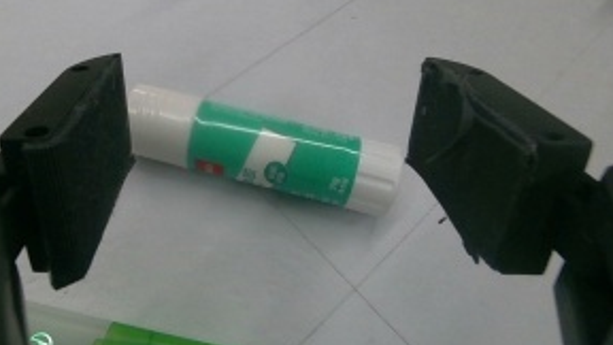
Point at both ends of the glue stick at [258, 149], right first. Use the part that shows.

[396, 186] and [124, 114]

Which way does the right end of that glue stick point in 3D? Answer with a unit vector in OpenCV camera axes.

[0.97, 0.26, 0.05]

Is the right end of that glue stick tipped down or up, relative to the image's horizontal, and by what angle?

down by 15°

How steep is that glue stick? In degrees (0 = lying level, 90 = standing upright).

1°

